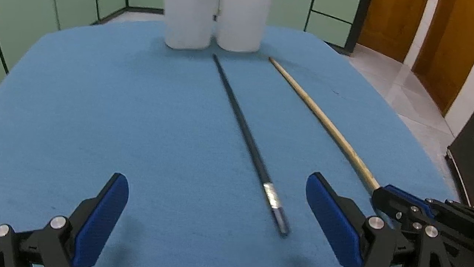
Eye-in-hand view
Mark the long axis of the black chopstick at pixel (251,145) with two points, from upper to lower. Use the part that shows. (213,54) and (286,236)
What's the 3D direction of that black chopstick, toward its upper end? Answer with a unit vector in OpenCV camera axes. [-0.27, -0.72, 0.65]
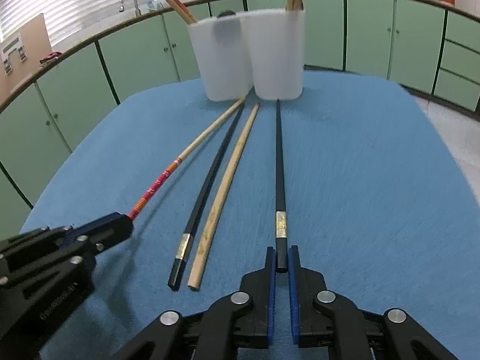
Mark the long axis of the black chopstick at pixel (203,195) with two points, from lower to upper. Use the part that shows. (172,290) and (244,103)
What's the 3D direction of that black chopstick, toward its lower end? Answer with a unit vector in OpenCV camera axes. [-0.20, 0.70, -0.69]
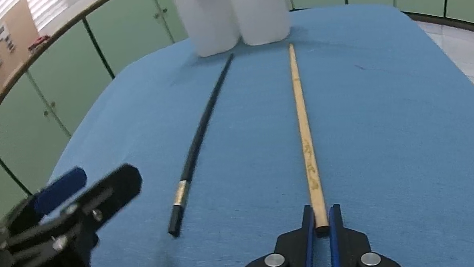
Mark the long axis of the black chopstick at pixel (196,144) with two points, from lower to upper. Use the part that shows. (172,237) and (232,54)
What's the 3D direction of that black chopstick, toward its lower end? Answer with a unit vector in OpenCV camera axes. [-0.14, 0.69, -0.71]
